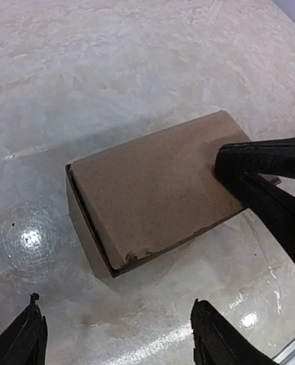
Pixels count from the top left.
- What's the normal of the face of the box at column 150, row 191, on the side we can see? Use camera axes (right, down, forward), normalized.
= [0.22, -0.42, -0.88]
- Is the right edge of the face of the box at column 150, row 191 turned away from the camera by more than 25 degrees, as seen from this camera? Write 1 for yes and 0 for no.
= 0
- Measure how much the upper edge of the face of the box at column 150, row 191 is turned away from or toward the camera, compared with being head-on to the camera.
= Away from the camera by 24 degrees.
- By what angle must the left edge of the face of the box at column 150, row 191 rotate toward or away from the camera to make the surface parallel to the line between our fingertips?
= Turn it away from the camera by 7 degrees.
